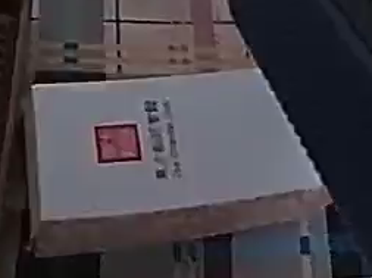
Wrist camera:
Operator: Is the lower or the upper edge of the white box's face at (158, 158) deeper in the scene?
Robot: Upper.
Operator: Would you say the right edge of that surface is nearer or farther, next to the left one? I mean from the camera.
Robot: Farther.
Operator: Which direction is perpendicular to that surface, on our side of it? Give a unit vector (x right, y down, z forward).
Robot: (0.20, -0.48, -0.85)
